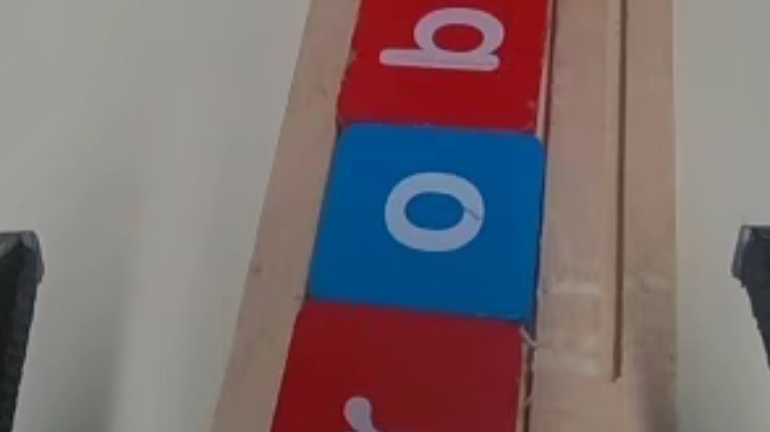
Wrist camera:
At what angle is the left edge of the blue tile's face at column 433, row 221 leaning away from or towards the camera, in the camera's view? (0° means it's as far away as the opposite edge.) Away from the camera by 3 deg.
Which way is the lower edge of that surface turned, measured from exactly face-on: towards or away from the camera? Towards the camera.
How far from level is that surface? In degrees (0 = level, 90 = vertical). 0 deg.
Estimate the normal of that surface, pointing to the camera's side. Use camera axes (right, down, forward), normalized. x=-0.09, y=-0.54, z=-0.83
